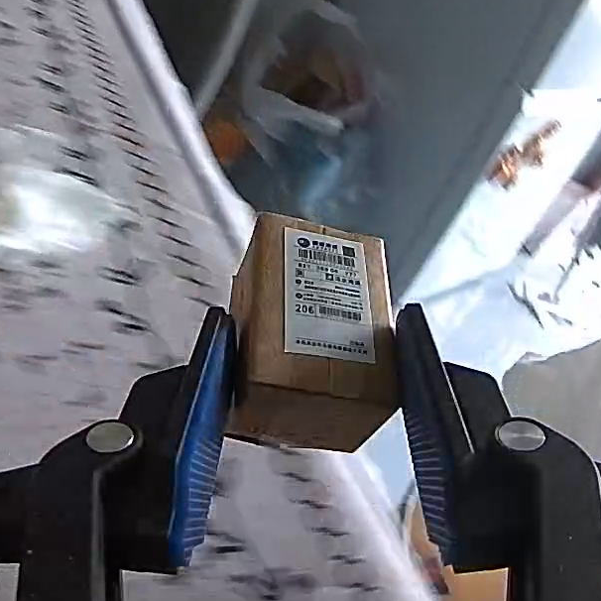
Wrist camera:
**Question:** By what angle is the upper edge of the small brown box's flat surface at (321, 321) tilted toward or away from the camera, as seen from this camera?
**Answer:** 36° away

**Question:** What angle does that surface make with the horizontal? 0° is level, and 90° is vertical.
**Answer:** 8°

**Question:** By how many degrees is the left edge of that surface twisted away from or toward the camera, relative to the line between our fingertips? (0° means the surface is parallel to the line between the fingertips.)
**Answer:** 12° toward

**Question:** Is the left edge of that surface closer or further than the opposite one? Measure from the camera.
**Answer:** closer

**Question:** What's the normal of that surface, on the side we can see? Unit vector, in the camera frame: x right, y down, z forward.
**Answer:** [0.22, -0.60, -0.77]

